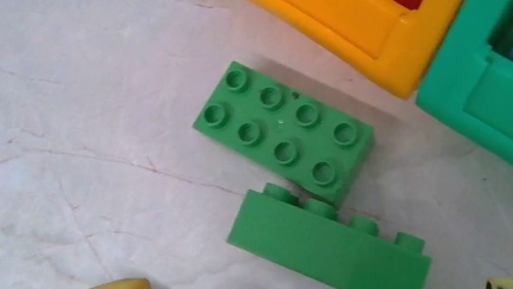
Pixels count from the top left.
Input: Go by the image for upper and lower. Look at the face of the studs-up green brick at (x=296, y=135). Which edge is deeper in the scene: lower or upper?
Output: the upper edge
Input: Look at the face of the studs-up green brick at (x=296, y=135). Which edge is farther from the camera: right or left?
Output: the left edge
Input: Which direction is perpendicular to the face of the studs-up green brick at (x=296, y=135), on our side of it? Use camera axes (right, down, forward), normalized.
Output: x=-0.25, y=-0.27, z=-0.93
